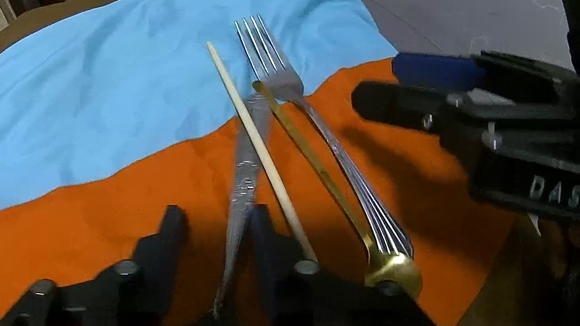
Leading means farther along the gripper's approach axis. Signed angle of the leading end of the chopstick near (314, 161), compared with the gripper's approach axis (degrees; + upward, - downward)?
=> 37
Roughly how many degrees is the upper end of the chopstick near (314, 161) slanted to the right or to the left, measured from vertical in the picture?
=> Left by 35°
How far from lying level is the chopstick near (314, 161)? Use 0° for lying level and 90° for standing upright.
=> 1°
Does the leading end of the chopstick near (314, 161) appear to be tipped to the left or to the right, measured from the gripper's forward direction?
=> Left
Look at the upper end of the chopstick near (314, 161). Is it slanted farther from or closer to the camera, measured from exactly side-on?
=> Farther
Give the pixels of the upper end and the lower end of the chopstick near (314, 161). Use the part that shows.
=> (254, 81) and (368, 243)
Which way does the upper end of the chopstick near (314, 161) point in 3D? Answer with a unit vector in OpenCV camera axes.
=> x=-0.52, y=-0.77, z=0.38
